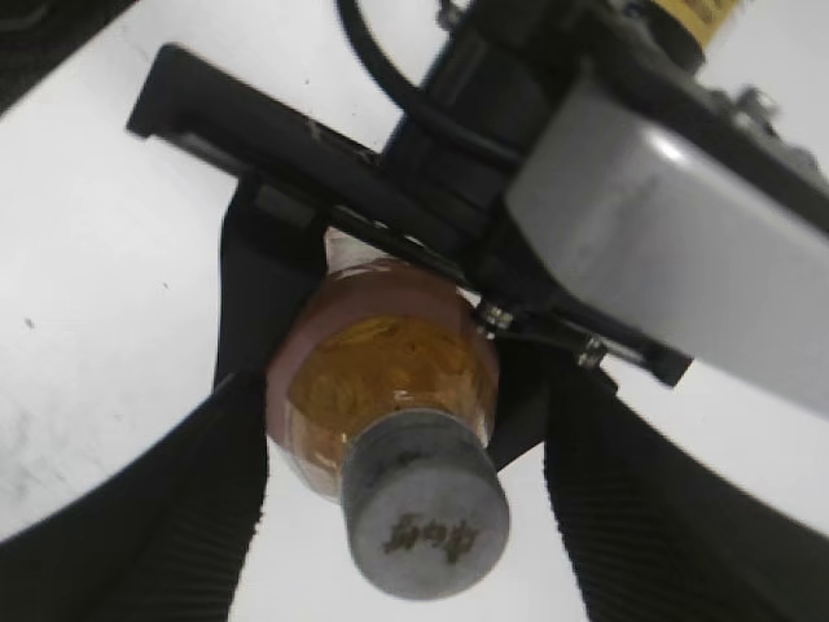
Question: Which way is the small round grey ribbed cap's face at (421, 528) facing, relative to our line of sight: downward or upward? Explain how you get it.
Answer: Normal (right, down, forward): x=0.20, y=0.23, z=-0.95
Result: downward

